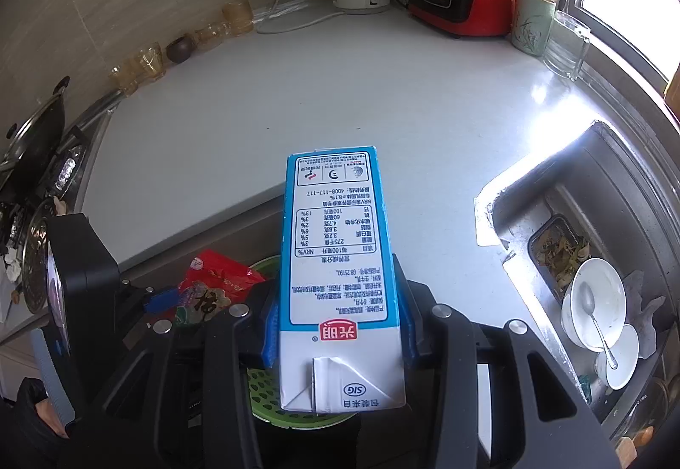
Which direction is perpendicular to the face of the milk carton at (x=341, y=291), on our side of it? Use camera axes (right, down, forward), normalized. [-0.08, -0.40, -0.92]
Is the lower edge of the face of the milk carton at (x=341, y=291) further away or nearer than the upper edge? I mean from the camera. nearer
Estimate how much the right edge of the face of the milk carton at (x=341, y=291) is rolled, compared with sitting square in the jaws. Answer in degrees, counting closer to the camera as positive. 5
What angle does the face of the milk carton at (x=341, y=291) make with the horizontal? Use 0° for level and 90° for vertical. 2 deg
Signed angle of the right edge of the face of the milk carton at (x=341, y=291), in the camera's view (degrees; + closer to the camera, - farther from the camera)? 4
